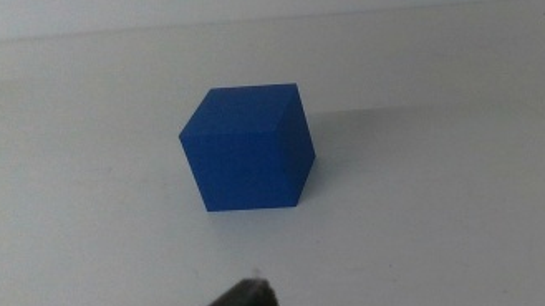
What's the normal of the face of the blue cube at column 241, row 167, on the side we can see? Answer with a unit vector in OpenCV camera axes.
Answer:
(-0.21, 0.61, -0.77)
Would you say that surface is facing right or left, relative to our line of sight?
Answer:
Left.
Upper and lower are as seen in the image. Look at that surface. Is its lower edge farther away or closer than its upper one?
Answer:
Farther away.
